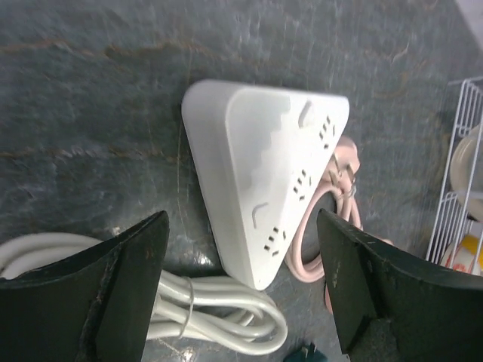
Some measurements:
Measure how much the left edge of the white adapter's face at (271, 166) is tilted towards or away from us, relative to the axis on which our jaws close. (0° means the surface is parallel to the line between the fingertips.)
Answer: 48 degrees towards
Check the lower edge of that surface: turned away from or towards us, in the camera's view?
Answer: Away
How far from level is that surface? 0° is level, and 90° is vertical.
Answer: 10 degrees
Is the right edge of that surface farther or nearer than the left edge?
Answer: Farther
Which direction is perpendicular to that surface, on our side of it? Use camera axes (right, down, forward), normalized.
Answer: x=0.73, y=0.27, z=-0.63
